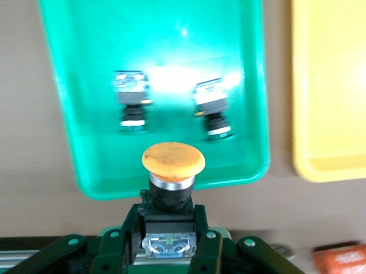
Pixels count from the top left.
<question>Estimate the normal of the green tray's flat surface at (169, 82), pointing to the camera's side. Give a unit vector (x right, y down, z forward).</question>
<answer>x=0.02, y=0.18, z=-0.98</answer>
